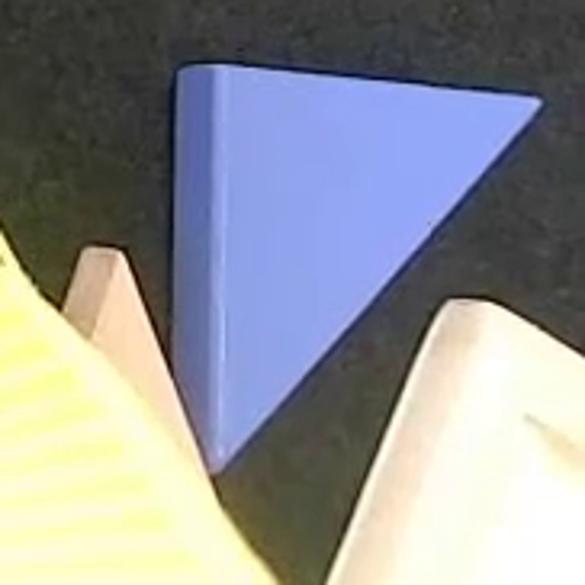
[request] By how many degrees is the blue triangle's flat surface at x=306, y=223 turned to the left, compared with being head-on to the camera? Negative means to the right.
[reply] -39
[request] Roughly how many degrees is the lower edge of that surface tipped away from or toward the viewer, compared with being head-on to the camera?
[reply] away by 1°
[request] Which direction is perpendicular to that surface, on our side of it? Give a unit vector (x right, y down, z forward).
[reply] (0.63, 0.06, -0.78)
